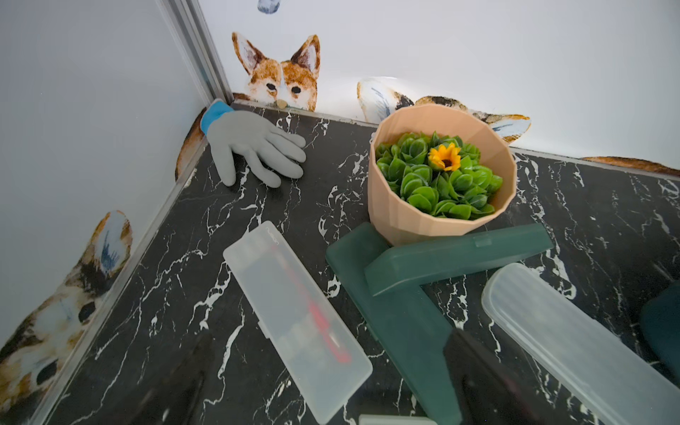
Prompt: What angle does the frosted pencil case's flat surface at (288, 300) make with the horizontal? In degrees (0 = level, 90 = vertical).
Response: 2 degrees

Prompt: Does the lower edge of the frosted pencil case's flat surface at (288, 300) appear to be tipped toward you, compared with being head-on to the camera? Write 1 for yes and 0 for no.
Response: 1

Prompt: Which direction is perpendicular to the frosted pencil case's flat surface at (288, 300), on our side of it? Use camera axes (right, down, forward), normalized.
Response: (0.08, -0.45, -0.89)

